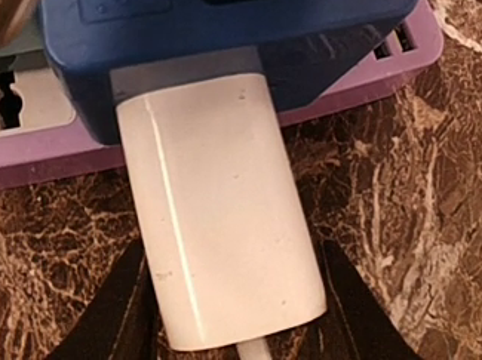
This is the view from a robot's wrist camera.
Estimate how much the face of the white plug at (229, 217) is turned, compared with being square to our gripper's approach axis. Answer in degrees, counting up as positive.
44
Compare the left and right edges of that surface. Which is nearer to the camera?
The left edge
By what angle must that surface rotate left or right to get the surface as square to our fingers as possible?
Turn it 14° left
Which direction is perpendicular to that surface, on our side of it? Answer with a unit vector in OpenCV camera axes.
[0.18, 0.02, -0.98]
